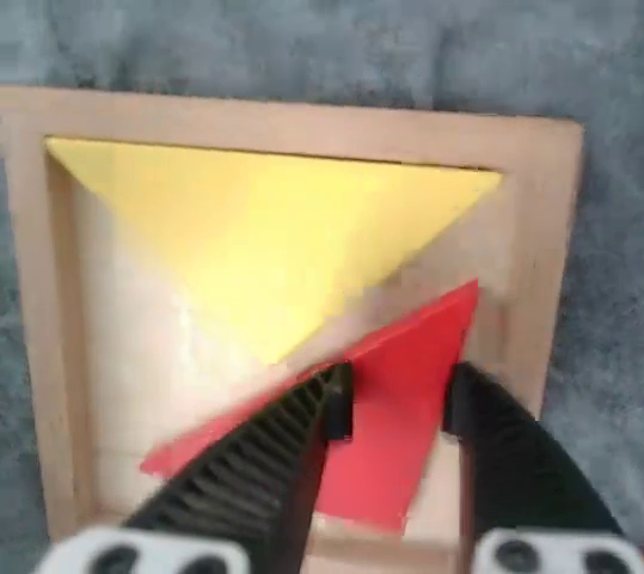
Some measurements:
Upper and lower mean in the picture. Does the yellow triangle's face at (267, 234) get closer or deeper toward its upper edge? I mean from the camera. Closer
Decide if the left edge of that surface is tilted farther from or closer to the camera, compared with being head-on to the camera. Farther from the camera
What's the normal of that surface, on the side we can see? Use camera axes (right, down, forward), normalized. (-0.20, 0.32, -0.93)
